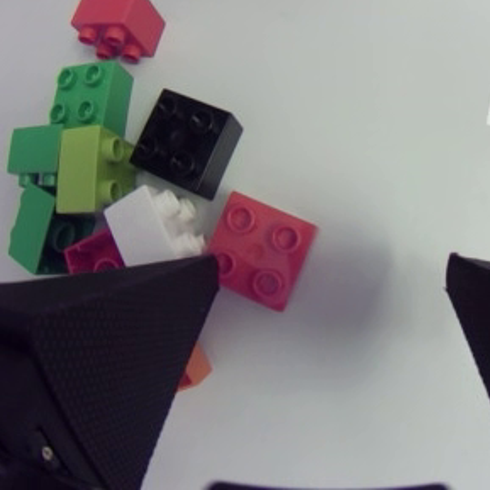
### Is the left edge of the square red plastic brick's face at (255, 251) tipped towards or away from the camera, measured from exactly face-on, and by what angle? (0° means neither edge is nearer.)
10 deg away from the camera

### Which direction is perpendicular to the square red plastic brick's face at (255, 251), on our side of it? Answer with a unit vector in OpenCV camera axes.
x=-0.19, y=0.01, z=-0.98

